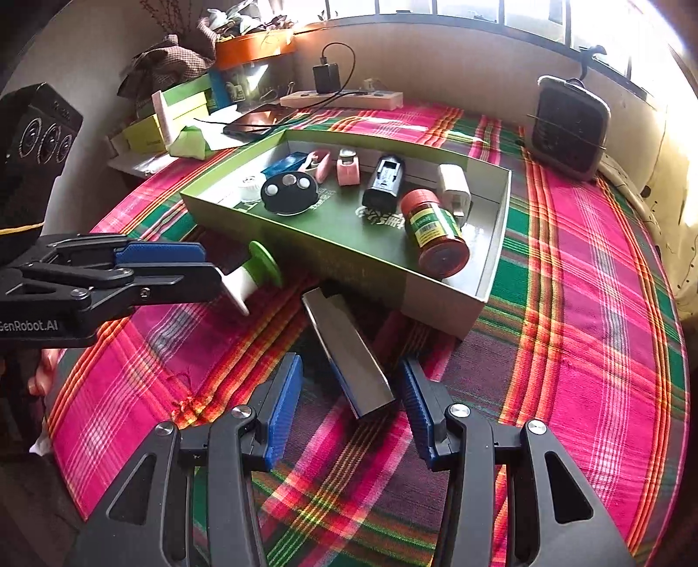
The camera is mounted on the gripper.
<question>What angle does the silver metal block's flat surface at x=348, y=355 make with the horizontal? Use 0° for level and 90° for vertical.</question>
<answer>1°</answer>
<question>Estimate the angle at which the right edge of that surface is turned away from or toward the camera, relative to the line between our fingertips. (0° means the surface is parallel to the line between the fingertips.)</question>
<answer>toward by 4°</answer>
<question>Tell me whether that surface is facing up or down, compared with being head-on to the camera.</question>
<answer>up</answer>
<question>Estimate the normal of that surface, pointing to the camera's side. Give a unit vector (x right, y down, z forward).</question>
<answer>(-0.06, -0.63, -0.78)</answer>
